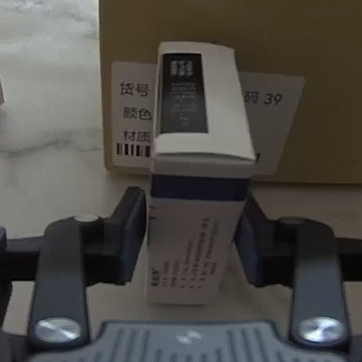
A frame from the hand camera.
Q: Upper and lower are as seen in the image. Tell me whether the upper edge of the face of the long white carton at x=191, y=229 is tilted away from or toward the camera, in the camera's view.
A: Toward the camera.
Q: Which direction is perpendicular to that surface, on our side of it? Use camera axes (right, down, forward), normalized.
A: [-0.05, 0.73, -0.68]
